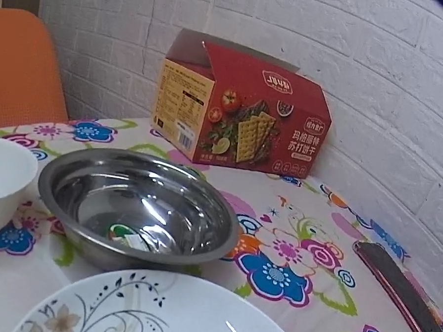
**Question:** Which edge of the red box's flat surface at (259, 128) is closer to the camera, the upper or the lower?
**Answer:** The upper edge.

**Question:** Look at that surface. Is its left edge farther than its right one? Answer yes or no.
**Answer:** No.

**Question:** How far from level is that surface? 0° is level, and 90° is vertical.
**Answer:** 89°.

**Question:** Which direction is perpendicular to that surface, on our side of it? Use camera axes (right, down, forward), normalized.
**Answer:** [0.52, 0.47, -0.71]

